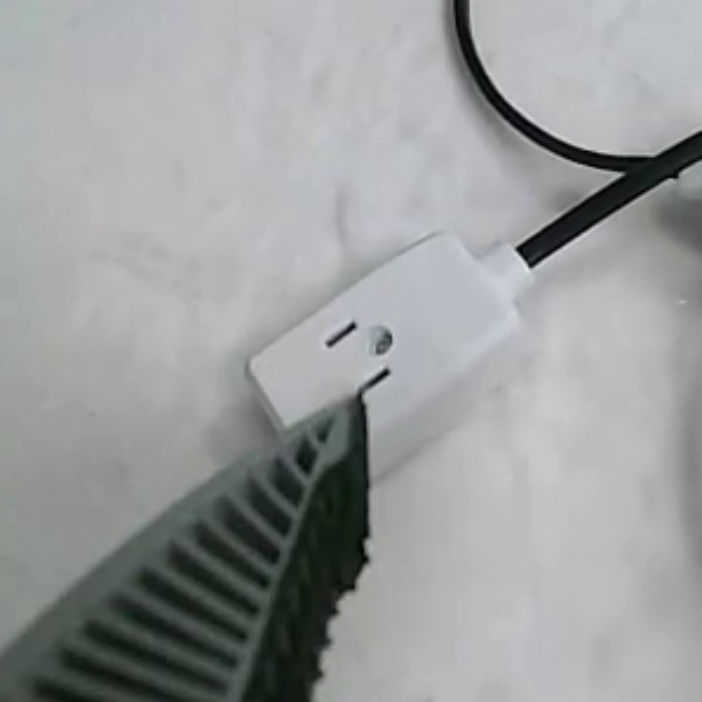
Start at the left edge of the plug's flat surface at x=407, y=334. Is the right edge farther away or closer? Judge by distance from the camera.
closer

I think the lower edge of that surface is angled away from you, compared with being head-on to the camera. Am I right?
no

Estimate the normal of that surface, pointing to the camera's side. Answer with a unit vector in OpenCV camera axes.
[-0.21, -0.34, -0.92]

